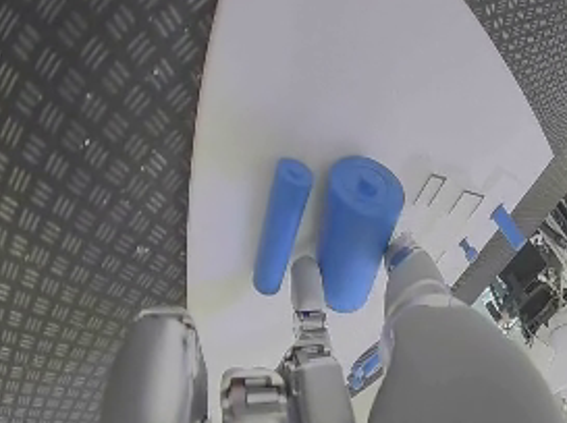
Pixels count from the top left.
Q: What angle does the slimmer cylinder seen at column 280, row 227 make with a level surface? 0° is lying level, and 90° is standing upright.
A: 5 degrees
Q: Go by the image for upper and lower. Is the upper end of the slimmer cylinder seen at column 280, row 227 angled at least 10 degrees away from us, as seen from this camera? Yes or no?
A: no
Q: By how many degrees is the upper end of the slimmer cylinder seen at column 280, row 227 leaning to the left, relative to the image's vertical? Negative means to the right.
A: -14
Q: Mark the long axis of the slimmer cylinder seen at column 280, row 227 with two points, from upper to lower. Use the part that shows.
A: column 298, row 161 and column 264, row 294
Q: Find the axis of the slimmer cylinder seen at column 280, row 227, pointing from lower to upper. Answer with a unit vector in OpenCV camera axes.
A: (0.26, -0.84, -0.48)
